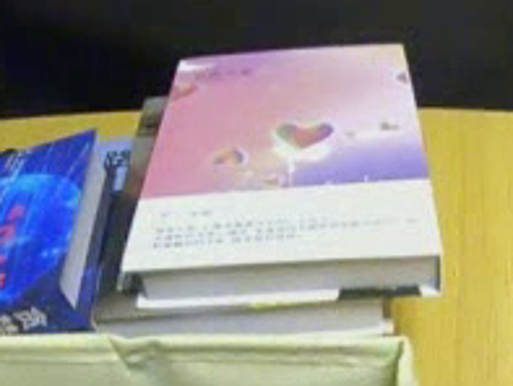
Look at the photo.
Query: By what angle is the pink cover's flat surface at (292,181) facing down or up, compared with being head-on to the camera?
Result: 53 degrees up
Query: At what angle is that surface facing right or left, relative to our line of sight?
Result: 9 degrees left
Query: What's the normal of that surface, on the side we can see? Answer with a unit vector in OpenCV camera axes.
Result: (-0.13, -0.79, -0.60)
